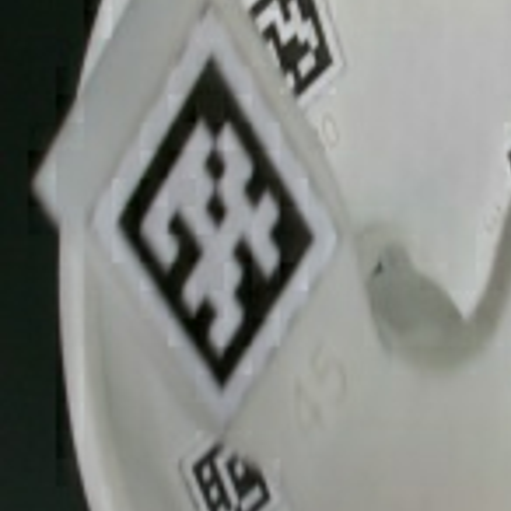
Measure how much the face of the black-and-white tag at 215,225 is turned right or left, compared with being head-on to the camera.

16° left

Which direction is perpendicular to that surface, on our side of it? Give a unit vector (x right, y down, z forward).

[-0.21, 0.10, -0.97]

